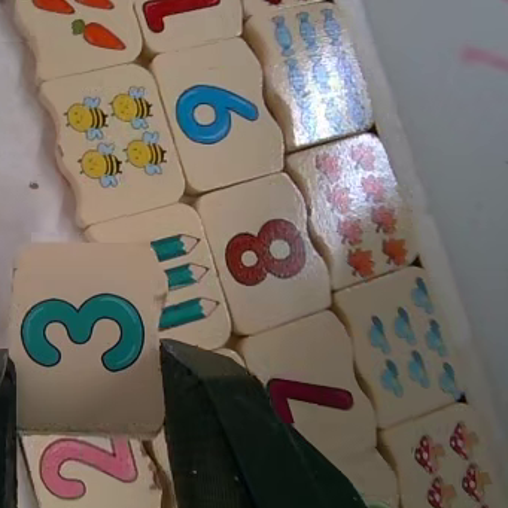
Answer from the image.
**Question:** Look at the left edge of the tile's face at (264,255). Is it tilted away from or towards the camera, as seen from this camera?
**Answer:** Towards the camera.

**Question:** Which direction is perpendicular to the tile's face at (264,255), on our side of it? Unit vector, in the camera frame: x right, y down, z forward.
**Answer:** (0.48, -0.16, -0.86)

